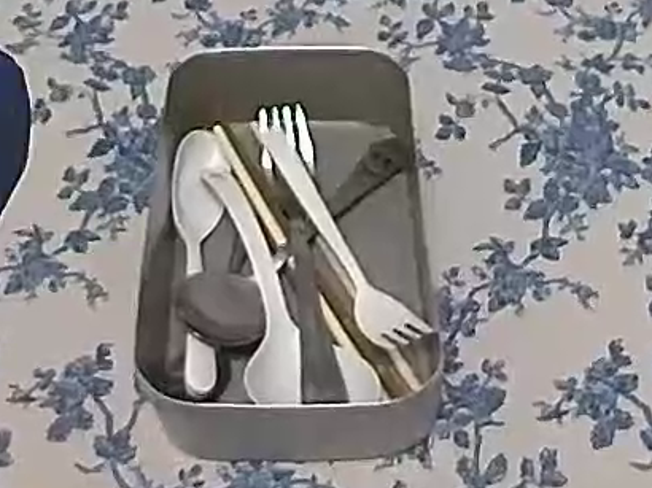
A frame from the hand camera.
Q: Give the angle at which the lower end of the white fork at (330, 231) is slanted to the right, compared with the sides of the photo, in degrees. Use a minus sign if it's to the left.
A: 28
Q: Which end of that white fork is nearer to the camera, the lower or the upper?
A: lower
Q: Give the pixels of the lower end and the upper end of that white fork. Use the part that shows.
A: (397, 352) and (267, 107)
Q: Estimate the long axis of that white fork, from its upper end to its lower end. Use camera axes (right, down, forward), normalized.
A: [0.39, 0.79, -0.47]
